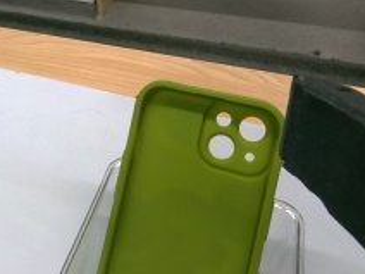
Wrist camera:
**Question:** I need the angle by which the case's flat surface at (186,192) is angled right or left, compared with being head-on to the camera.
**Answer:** left by 3°

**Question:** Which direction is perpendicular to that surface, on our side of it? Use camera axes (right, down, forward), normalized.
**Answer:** x=-0.05, y=0.02, z=-1.00

